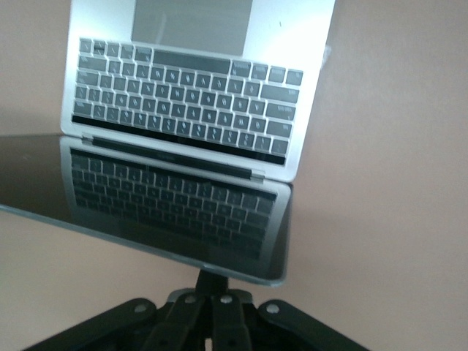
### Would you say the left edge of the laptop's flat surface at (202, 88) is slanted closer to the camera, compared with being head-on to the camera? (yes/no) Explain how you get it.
Normal (right, down, forward): (-0.20, 0.10, -0.97)
Result: no

